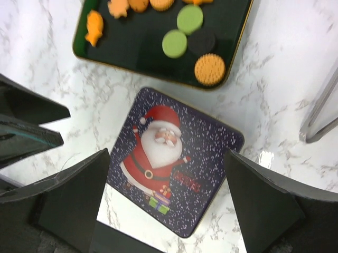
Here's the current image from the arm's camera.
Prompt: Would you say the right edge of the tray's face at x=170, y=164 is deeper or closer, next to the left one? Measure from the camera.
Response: Closer.

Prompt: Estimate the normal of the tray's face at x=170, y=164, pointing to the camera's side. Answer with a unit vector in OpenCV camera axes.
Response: x=-0.34, y=-0.02, z=-0.94

